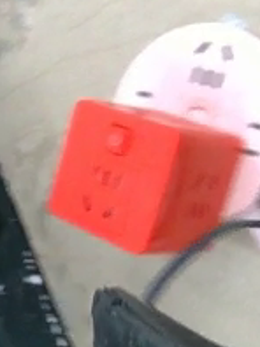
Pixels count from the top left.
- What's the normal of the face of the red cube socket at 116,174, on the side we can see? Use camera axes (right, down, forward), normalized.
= x=-0.55, y=-0.04, z=-0.83
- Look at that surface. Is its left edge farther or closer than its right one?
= farther
